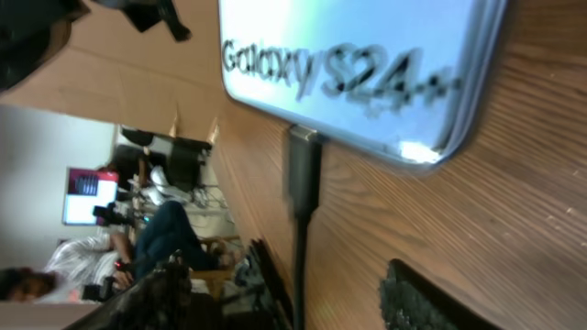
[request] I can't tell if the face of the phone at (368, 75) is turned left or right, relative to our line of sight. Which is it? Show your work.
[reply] Normal (right, down, forward): (-0.78, 0.17, -0.60)
Result: Left.
